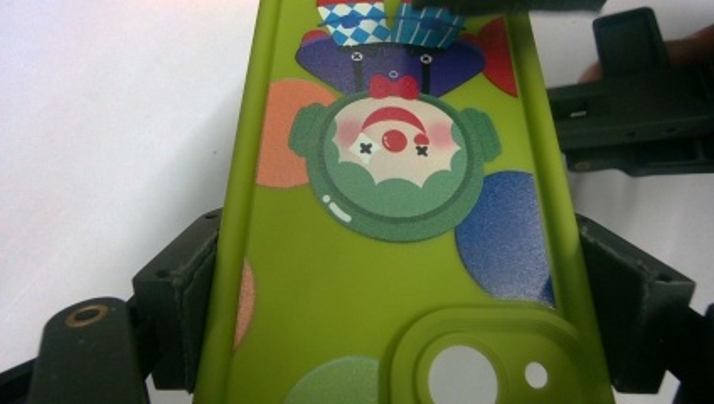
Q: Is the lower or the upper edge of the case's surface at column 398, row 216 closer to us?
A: The lower edge.
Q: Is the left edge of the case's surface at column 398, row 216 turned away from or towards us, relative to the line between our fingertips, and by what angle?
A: Towards us by 1 degree.
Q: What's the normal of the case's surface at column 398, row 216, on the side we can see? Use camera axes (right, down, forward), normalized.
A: x=0.02, y=-0.37, z=-0.93
